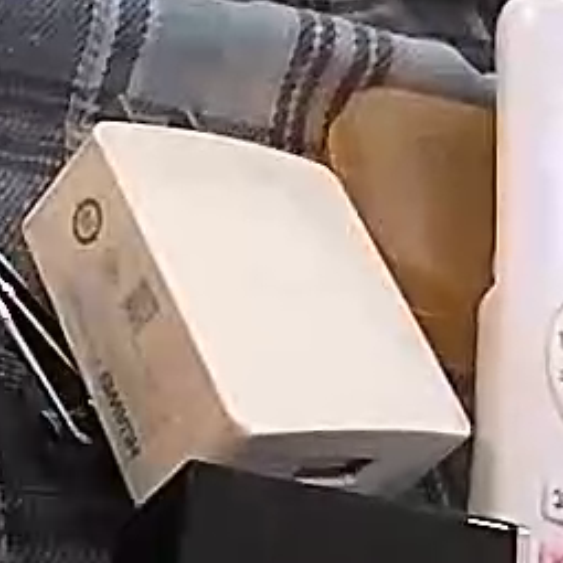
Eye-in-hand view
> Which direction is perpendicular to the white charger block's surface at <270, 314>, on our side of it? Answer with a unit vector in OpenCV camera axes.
(0.56, -0.63, -0.54)
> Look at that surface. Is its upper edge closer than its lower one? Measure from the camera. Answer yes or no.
no
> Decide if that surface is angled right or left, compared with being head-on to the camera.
right
